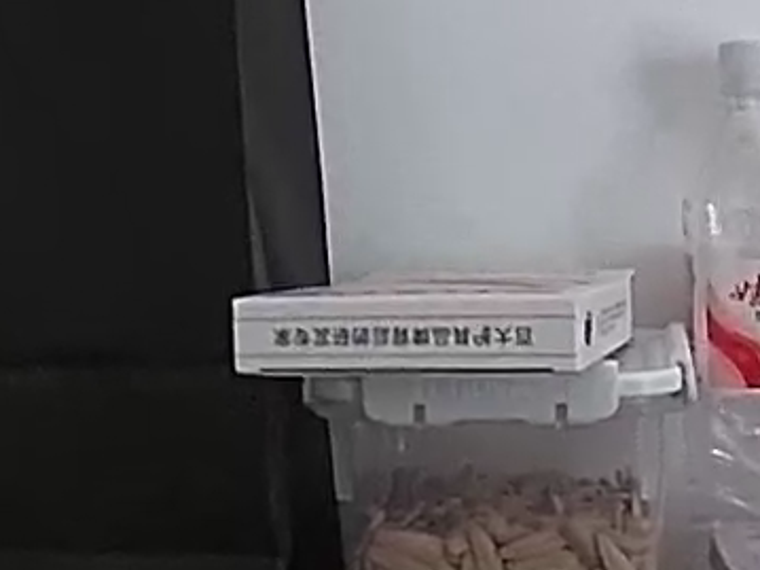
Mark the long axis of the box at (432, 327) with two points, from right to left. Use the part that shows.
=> (632, 322) and (232, 334)
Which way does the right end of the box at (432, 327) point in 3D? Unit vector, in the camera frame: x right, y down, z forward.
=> x=1.00, y=-0.04, z=0.06
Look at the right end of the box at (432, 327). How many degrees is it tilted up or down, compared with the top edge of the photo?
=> Up by 2°
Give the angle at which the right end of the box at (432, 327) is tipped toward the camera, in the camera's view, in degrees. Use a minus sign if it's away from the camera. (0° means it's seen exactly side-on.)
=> -5
